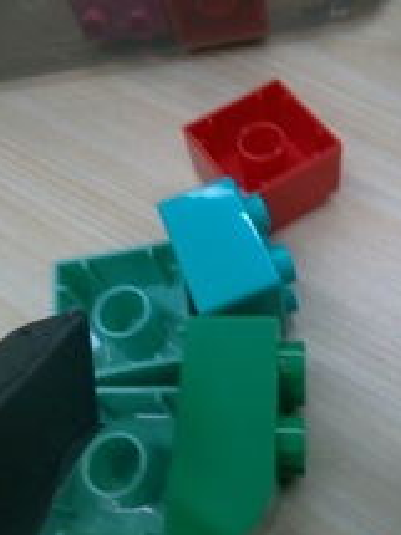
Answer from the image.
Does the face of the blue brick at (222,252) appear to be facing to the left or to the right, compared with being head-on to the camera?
left
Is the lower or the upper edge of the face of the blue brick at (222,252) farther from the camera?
upper
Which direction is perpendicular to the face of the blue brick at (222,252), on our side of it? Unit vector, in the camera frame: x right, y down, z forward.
[-0.17, -0.50, -0.85]
